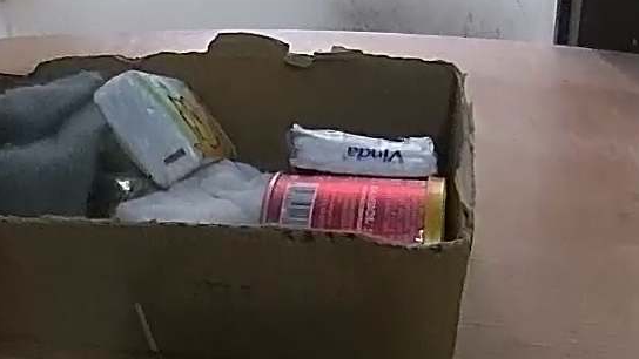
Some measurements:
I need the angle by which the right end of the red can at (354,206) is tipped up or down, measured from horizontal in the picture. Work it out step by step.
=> Ends: right (445,216); left (263,198)
Result: Down by 6 degrees.
